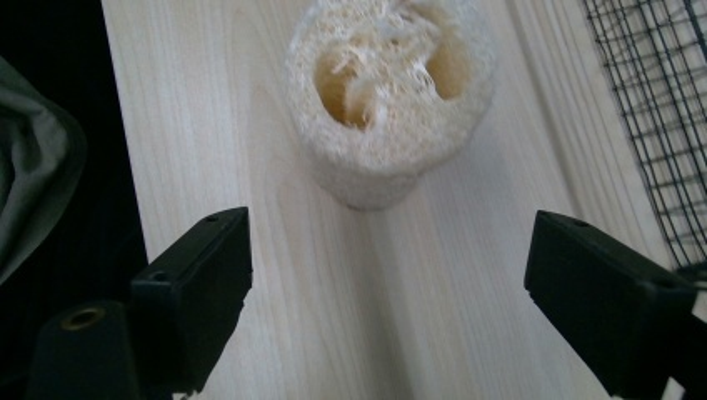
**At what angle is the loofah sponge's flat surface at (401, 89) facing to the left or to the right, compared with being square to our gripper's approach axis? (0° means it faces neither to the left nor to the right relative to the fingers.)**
1 degree to the right

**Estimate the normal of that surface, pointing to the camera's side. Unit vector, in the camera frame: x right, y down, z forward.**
(0.03, 0.00, -1.00)

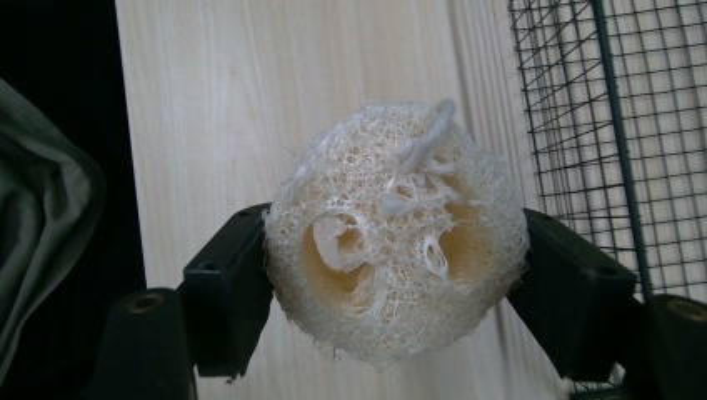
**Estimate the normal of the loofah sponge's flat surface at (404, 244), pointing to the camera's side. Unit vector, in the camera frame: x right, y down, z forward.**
(0.03, 0.17, -0.98)

